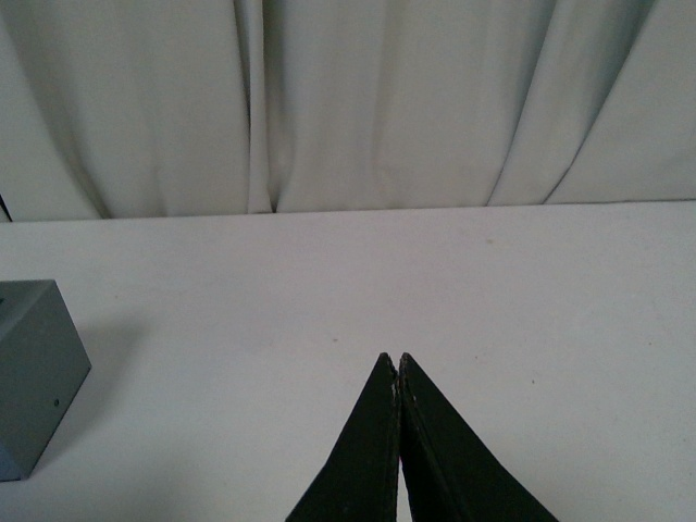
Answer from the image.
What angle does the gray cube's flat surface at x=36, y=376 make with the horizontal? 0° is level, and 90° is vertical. 88 deg.
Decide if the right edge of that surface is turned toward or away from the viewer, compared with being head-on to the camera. Away.
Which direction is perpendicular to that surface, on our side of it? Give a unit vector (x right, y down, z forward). (1.00, 0.01, 0.07)
